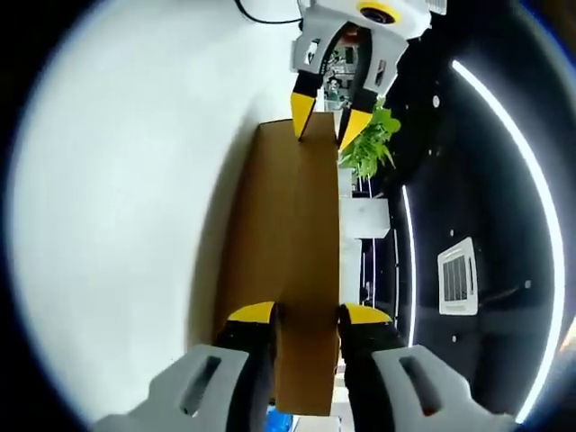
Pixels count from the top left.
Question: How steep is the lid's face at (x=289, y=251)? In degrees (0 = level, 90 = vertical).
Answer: 89°

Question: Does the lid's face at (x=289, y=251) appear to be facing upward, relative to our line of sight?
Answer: yes

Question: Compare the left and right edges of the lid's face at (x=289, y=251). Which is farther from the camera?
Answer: the left edge

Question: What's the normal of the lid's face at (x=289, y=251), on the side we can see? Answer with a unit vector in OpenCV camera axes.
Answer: x=-0.25, y=-0.44, z=-0.86

